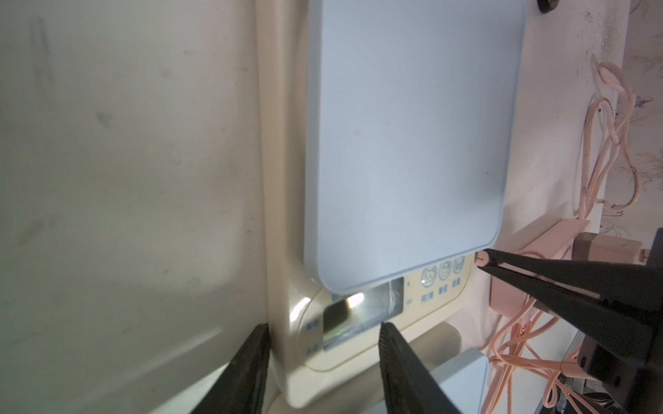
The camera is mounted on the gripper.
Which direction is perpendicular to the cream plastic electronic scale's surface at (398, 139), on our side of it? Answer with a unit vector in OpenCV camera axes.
[0.53, 0.15, -0.84]
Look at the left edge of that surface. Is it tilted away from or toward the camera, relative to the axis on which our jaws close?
toward
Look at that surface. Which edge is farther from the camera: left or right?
right
